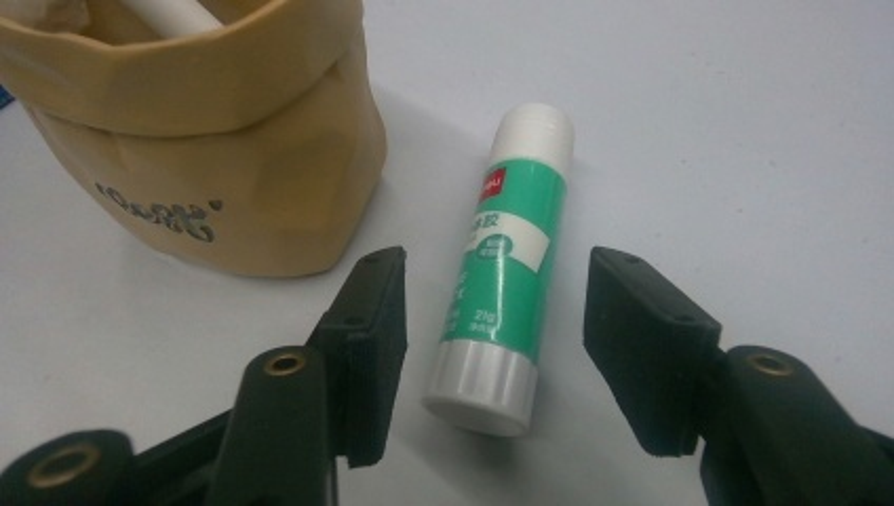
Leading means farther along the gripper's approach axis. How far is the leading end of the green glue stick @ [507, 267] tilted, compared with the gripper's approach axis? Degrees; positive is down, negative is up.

-41

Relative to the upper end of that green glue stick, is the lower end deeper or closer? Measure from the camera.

Closer.

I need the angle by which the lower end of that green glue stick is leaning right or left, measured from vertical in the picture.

Left by 12°.

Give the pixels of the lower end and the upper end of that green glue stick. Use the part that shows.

[472, 430] and [542, 104]

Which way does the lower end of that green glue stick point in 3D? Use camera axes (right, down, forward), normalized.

[-0.25, 0.83, -0.51]

